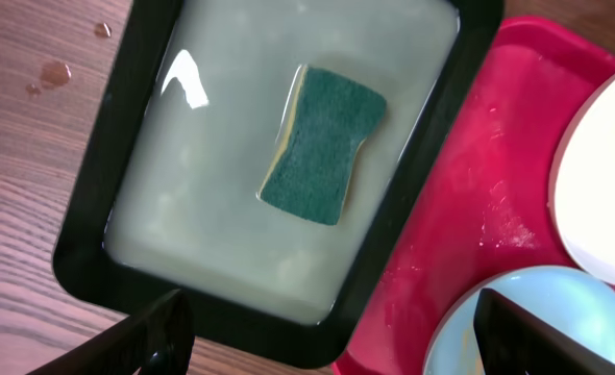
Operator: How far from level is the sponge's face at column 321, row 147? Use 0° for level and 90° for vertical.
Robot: 1 degree
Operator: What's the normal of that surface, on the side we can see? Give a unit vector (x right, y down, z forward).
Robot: (0.02, 0.21, -0.98)
